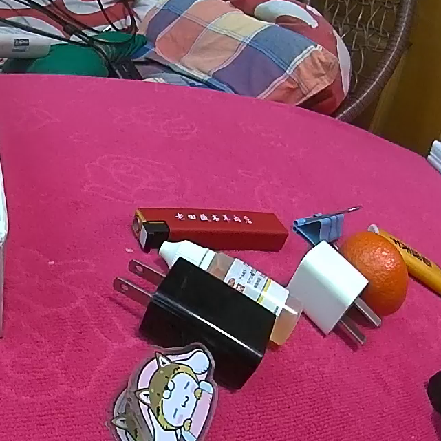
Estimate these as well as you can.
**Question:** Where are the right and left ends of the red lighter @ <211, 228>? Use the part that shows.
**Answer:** <289, 236> and <132, 223>

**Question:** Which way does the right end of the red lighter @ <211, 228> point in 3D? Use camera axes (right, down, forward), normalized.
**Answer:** [0.85, 0.05, 0.52]

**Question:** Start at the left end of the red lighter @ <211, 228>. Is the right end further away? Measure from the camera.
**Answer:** yes

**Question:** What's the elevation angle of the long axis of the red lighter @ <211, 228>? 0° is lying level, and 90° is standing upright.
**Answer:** 0 deg

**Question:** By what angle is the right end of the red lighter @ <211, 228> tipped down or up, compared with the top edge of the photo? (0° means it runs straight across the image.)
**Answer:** down by 5 deg

